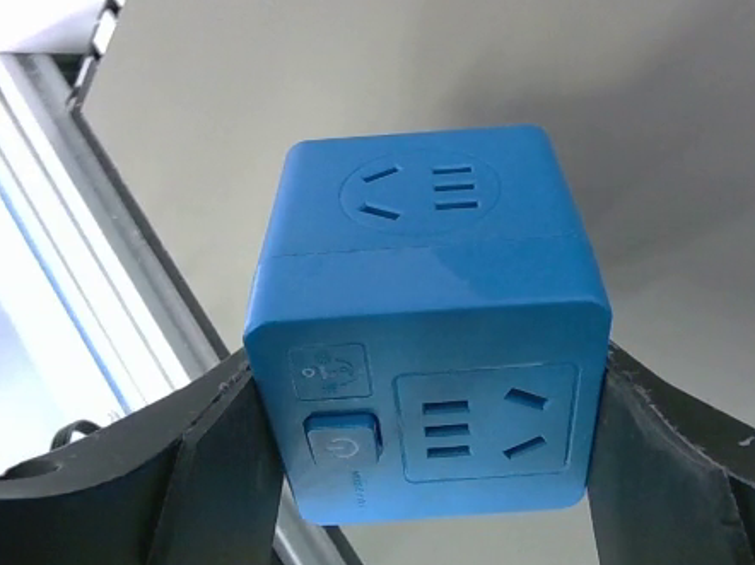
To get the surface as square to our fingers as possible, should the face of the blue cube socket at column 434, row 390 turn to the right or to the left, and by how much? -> Turn it left by 2 degrees.
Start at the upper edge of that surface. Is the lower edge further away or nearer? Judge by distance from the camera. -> Further away.
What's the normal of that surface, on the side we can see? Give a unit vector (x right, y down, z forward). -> x=-0.05, y=0.60, z=-0.80
